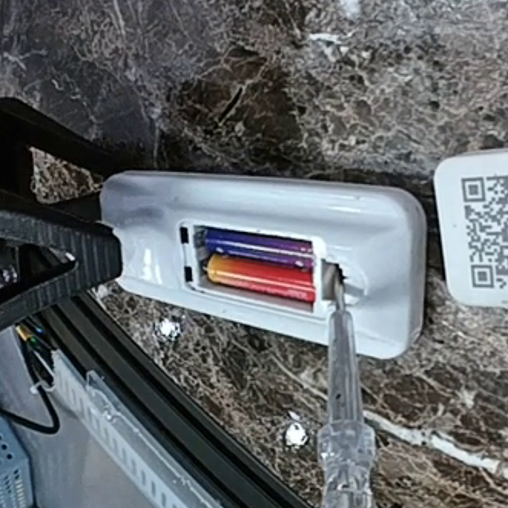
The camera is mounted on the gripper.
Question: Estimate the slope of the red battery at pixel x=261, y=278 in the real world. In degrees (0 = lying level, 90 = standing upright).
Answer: 8 degrees

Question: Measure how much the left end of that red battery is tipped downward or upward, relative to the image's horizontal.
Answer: upward by 11 degrees

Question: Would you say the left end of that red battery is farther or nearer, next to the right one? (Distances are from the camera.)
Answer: farther

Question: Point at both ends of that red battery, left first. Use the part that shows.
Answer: x=206, y=267 and x=317, y=288

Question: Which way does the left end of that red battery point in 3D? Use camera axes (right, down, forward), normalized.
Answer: [-0.80, -0.13, 0.58]

